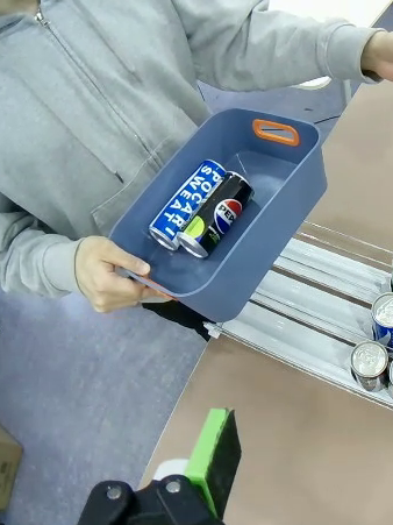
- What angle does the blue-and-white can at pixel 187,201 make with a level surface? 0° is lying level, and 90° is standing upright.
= 5°
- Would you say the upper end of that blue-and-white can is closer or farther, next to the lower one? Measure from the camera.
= farther
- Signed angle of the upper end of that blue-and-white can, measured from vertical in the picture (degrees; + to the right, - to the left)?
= 40
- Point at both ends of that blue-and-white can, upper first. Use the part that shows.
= 219,164 and 156,240
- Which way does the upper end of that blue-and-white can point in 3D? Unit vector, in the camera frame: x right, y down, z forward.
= x=0.58, y=-0.77, z=0.27
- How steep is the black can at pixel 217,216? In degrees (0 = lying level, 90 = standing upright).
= 1°
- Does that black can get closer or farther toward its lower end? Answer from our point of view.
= closer
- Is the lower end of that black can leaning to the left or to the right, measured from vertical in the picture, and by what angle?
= 37° to the left
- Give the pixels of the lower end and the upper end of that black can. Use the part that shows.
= 190,253 and 245,180
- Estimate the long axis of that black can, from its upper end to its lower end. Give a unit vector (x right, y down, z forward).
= x=-0.57, y=0.79, z=-0.20
